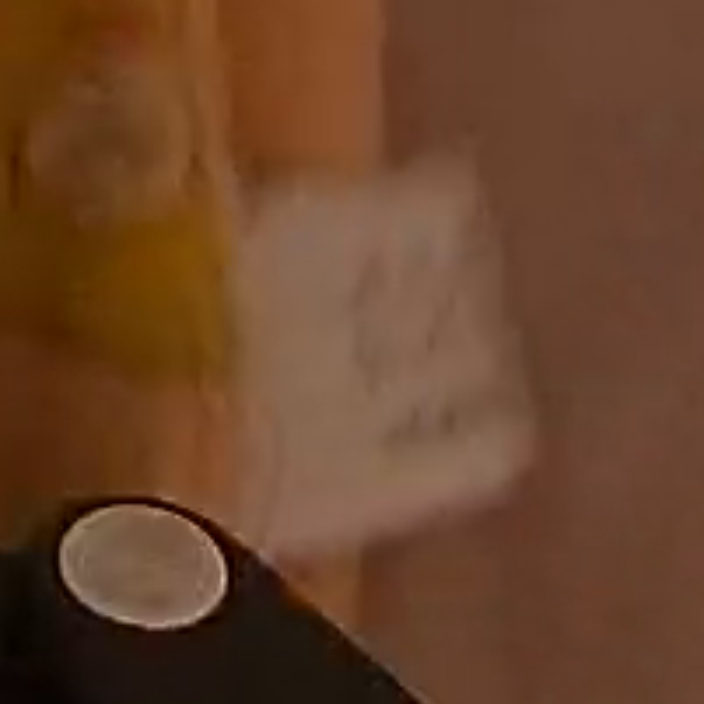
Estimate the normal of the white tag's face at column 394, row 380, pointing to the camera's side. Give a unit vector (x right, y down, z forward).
(0.05, -0.02, -1.00)

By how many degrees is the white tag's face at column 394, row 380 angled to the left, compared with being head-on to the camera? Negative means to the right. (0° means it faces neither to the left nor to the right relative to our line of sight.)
-4

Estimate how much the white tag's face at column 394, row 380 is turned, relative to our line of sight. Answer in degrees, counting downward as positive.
-1

